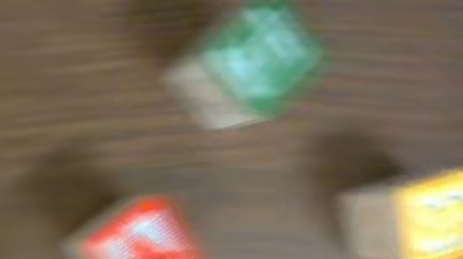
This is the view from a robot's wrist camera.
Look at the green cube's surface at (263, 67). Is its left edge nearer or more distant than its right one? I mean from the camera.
nearer

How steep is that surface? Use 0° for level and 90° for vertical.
5 degrees

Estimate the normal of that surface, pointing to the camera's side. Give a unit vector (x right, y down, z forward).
[0.42, -0.05, -0.91]

